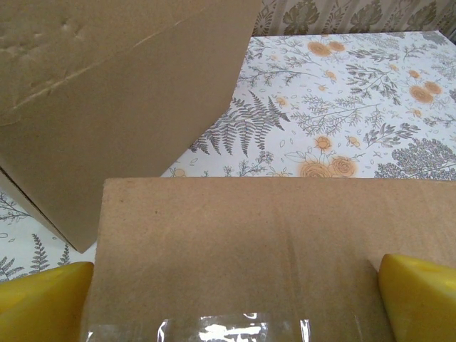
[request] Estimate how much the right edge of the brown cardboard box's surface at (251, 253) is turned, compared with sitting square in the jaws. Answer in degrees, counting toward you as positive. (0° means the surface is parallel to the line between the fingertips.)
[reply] -11
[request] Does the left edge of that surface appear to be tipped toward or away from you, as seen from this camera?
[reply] toward
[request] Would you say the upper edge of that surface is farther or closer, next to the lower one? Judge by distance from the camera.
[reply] farther
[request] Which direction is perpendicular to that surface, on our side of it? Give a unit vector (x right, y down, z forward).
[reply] x=0.17, y=-0.55, z=-0.82
